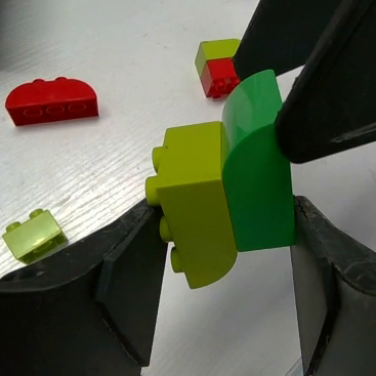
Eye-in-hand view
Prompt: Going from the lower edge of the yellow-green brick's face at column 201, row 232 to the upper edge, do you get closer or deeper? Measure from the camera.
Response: closer

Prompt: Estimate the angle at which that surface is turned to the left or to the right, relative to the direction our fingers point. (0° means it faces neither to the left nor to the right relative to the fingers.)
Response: right by 4 degrees

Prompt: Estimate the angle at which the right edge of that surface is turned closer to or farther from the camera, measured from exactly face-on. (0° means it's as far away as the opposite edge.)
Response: closer by 2 degrees

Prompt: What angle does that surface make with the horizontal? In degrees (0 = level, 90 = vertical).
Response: 58 degrees

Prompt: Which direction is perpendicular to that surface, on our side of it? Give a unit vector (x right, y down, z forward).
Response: (-0.05, 0.65, -0.76)

